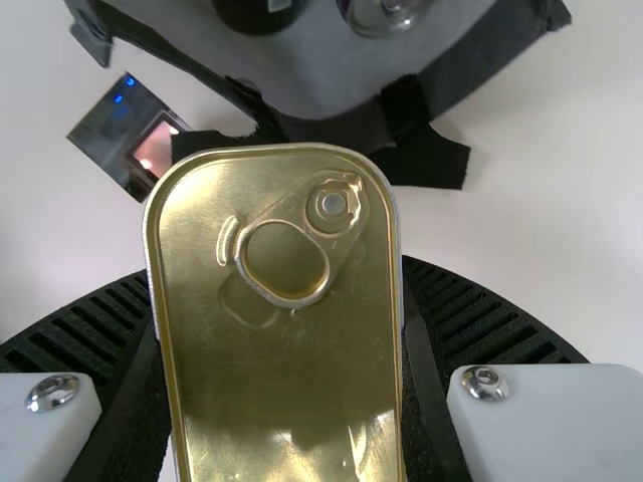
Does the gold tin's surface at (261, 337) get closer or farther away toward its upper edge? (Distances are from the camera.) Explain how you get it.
Normal (right, down, forward): [0.03, 0.08, -1.00]
Result: Closer.

